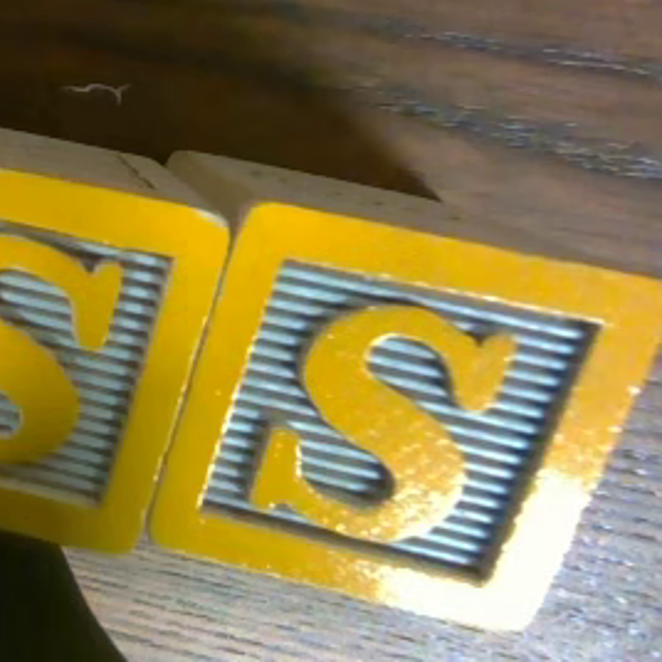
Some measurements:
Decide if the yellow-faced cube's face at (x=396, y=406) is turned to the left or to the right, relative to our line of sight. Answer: to the right
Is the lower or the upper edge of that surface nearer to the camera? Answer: the upper edge
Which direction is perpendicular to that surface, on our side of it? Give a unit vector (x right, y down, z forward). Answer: x=0.33, y=0.34, z=-0.88
